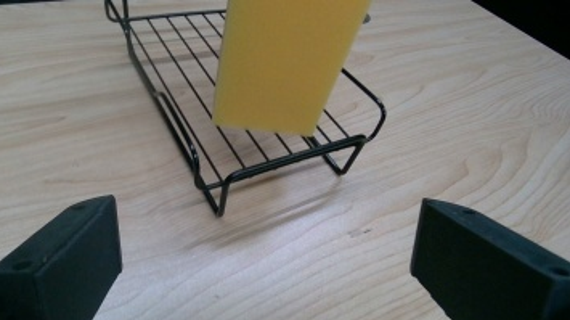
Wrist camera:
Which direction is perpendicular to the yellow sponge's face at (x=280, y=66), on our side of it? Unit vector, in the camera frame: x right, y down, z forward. (0.09, 0.71, -0.70)
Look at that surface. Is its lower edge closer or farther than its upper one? Farther.
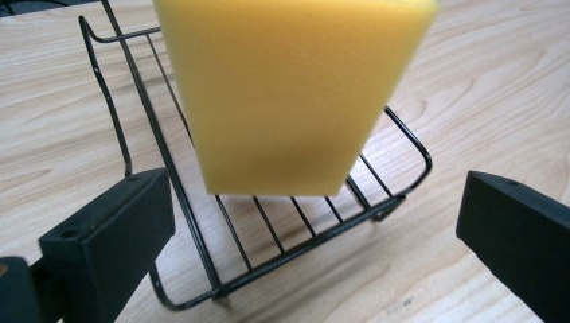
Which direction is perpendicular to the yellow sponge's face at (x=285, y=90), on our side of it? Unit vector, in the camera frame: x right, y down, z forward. (0.02, 0.84, -0.55)
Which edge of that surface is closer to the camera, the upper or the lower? The upper edge.
